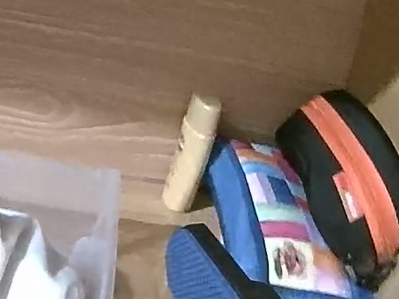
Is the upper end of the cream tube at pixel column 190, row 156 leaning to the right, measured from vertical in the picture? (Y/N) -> Y
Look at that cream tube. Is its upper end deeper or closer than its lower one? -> Closer
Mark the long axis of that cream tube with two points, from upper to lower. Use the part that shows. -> column 206, row 95 and column 172, row 215
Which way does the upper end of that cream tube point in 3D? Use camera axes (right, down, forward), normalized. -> x=0.25, y=-0.86, z=-0.44
